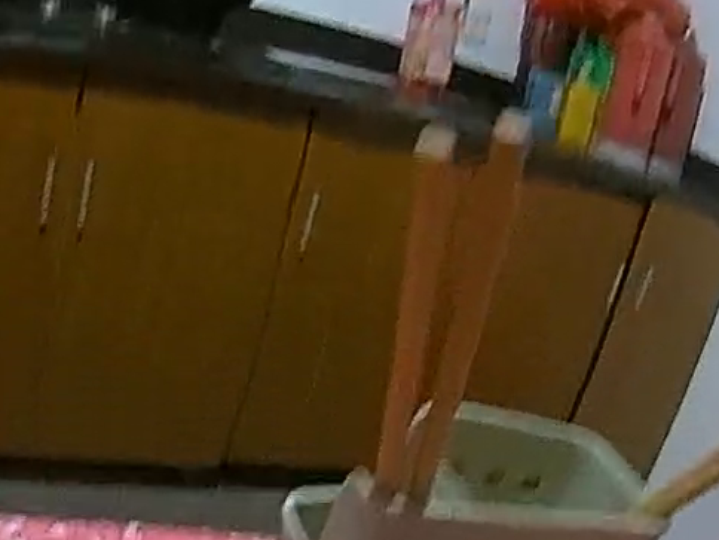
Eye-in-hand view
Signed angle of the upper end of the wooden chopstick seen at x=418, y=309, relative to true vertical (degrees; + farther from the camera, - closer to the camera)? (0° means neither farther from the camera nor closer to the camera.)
-26
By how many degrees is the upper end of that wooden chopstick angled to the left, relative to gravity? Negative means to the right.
8
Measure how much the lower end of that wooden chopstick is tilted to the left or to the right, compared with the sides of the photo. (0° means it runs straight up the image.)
left by 9°
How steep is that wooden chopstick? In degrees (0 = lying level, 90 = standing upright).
63°
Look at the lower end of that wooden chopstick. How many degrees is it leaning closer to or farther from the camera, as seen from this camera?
farther by 44°
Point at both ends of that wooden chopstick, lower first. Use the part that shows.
x=382, y=492 and x=443, y=126
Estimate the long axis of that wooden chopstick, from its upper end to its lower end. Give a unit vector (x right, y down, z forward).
[-0.09, 0.76, 0.64]
